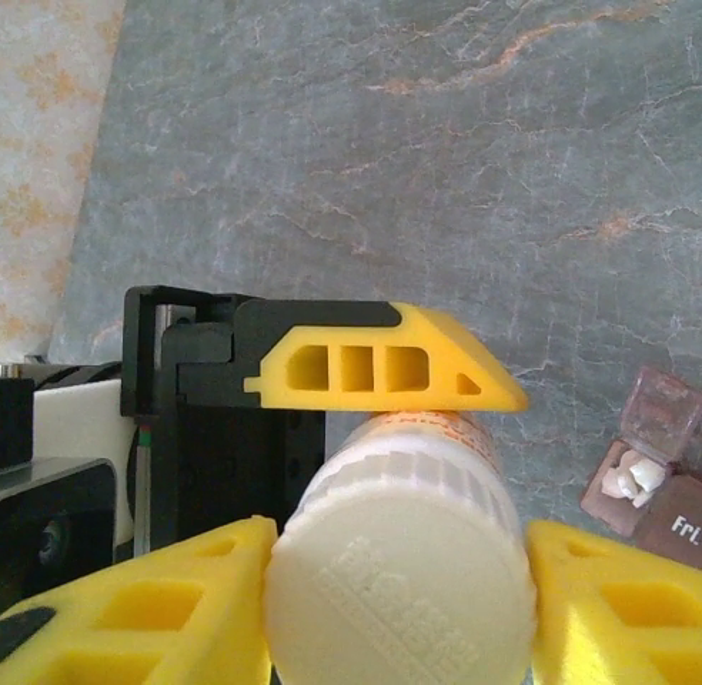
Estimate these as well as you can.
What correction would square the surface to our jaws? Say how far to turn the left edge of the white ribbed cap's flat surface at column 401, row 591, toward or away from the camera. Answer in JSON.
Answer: {"turn": "toward", "degrees": 3}
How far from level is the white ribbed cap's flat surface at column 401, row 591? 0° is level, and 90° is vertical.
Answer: 34°
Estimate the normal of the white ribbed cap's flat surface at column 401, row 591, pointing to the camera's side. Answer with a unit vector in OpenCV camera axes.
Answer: x=-0.15, y=0.02, z=-0.99
